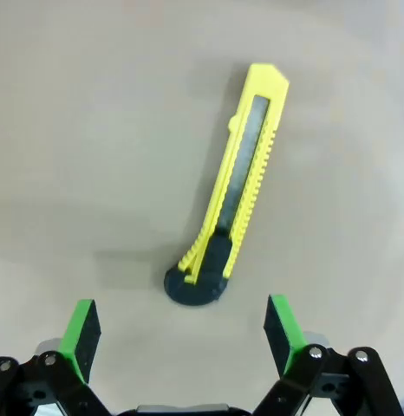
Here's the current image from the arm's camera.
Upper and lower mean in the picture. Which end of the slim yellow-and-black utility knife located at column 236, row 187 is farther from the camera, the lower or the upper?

Lower

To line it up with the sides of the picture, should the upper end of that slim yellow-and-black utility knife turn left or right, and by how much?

Turn it 18 deg left

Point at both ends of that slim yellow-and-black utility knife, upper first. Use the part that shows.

column 273, row 65 and column 193, row 308

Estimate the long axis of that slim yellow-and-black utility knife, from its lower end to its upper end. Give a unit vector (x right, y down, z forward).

(0.29, -0.93, -0.23)

